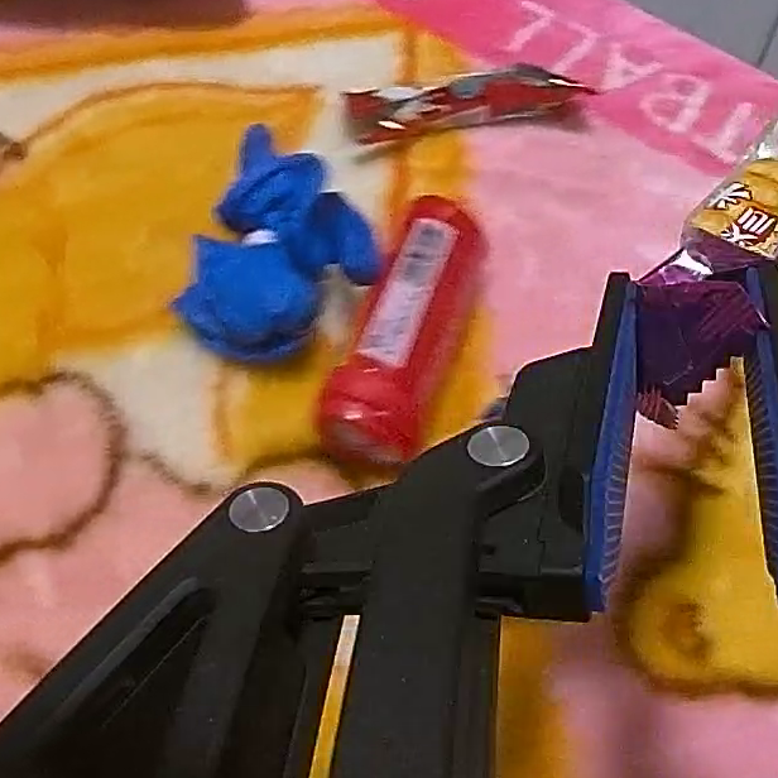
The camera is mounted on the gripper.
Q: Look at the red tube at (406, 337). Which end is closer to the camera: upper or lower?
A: The lower end
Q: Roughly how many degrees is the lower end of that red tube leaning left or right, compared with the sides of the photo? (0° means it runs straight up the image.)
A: Left by 22 degrees
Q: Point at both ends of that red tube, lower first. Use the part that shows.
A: (355, 469) and (461, 206)
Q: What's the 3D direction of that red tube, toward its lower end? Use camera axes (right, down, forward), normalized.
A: (-0.34, 0.82, -0.45)
